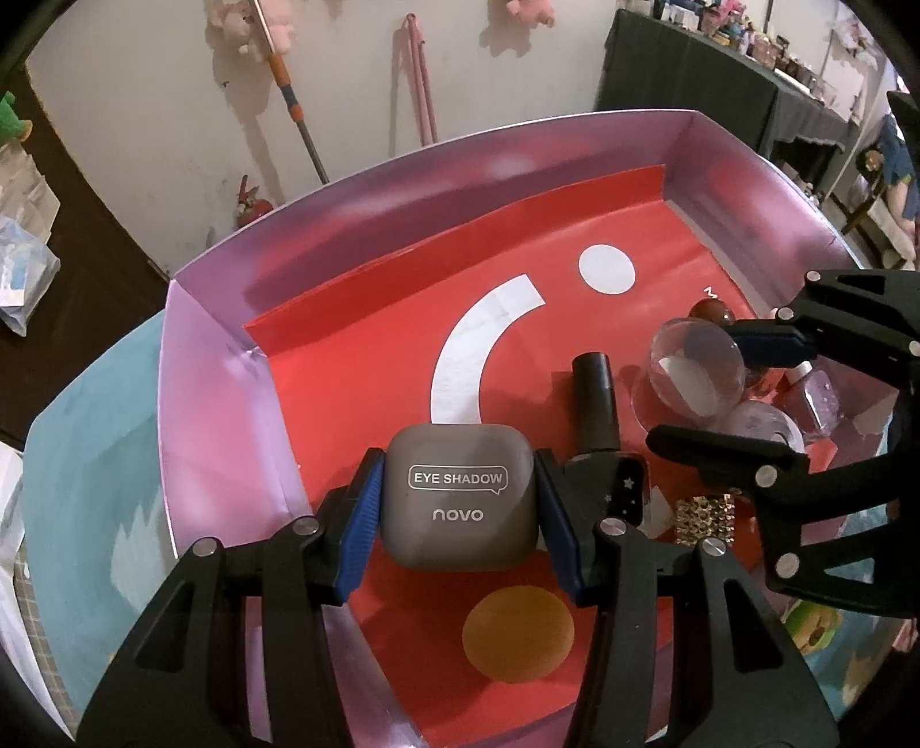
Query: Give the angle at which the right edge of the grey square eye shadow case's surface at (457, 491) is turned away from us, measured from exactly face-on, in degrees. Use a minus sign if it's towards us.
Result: 2
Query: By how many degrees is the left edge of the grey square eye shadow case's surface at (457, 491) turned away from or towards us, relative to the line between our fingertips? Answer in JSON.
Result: {"direction": "towards", "degrees": 1}
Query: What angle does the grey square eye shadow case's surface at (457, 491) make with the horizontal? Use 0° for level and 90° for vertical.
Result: 13 deg.
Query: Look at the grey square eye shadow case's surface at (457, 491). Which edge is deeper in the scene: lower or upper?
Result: The upper edge.
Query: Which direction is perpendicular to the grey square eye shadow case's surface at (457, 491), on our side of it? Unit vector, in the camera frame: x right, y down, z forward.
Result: x=0.04, y=-0.57, z=-0.82
